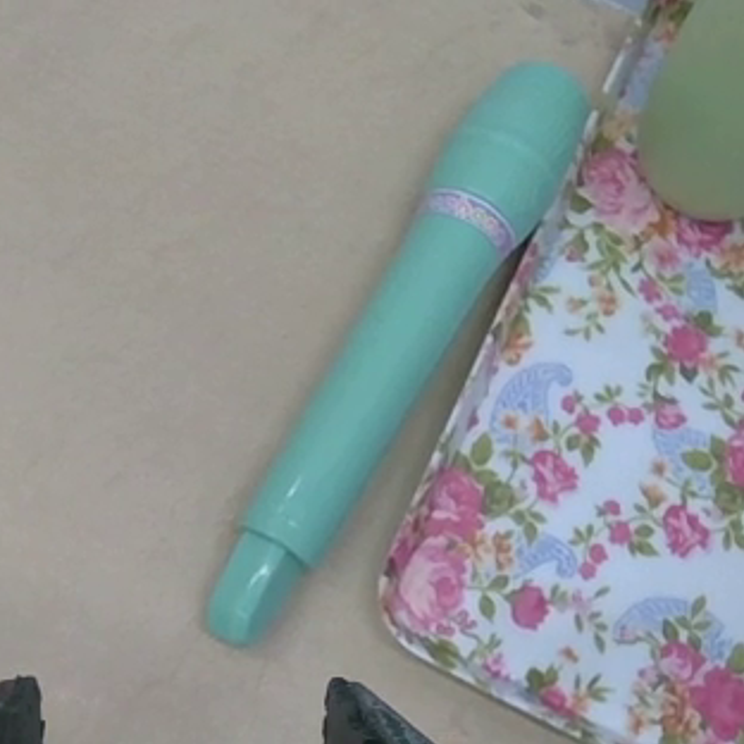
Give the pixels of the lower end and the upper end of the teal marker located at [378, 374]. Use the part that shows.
[219, 639] and [560, 68]
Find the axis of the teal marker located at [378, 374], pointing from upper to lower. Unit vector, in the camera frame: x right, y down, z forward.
[-0.48, 0.81, -0.33]
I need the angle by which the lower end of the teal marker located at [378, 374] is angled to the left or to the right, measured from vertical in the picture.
left by 31 degrees
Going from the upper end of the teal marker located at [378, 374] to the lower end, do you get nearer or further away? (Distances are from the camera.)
nearer
